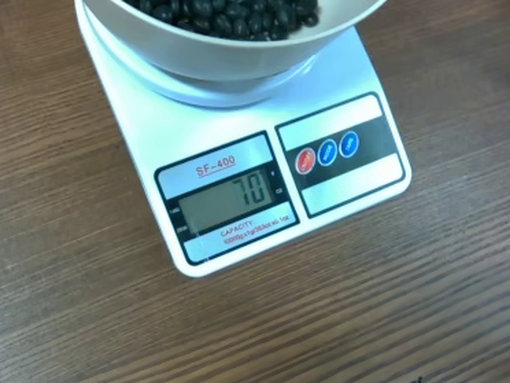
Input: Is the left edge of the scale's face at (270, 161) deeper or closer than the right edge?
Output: Closer.
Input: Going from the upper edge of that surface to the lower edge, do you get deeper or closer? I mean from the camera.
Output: Closer.
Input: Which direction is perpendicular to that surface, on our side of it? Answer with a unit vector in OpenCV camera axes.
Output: x=0.28, y=-0.14, z=-0.95
